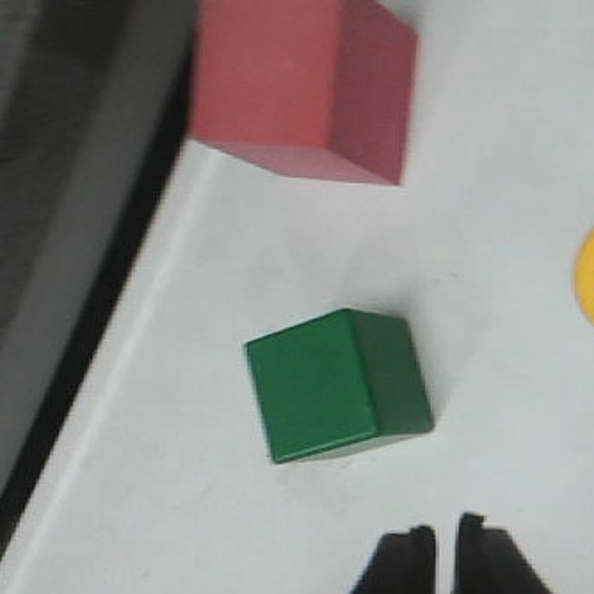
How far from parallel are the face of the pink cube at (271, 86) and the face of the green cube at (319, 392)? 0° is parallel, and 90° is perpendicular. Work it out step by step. Normal (right, down, forward): x=-0.58, y=-0.07, z=-0.81
Other normal: x=-0.58, y=-0.08, z=-0.81
Result: 1 degree
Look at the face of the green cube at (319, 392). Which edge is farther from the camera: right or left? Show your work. Normal (right, down, forward): x=-0.58, y=-0.08, z=-0.81
Result: left
